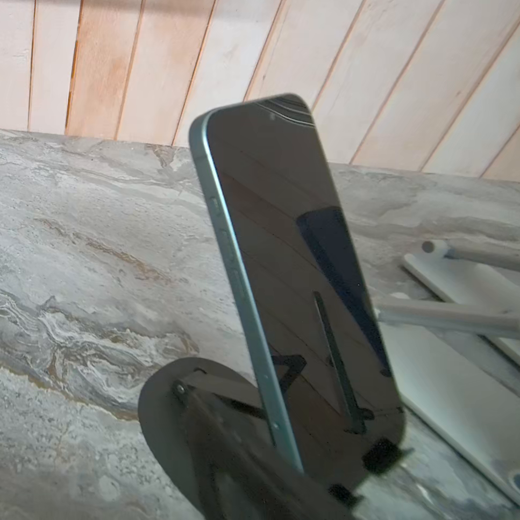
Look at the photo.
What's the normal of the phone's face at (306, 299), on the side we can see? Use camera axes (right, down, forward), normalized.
[0.82, -0.06, -0.57]
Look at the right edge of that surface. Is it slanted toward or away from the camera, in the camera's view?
away from the camera
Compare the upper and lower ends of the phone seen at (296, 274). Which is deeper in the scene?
the lower end
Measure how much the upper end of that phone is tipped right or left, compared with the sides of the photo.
left by 16 deg
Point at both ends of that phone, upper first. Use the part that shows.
(246, 97) and (360, 501)
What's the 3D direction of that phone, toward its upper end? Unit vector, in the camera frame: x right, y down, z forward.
[-0.21, -0.96, -0.21]
